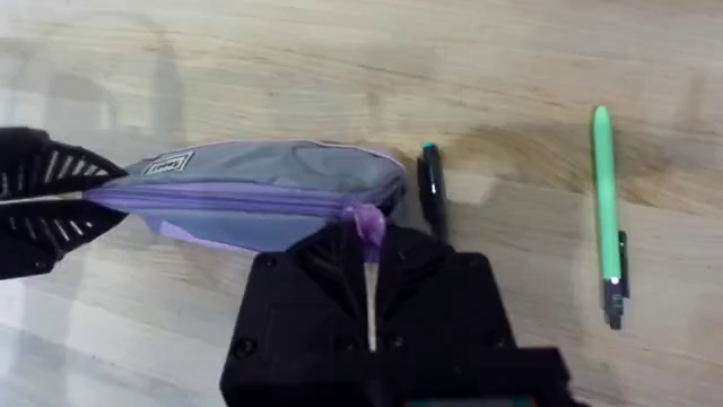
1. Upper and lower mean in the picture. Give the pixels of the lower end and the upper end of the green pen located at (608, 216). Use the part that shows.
(618, 329) and (598, 106)
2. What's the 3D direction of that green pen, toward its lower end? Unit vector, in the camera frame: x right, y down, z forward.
(0.09, 1.00, 0.01)
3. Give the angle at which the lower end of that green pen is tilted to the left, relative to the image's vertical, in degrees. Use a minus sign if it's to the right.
-5
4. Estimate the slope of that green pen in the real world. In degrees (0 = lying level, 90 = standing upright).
1 degree.
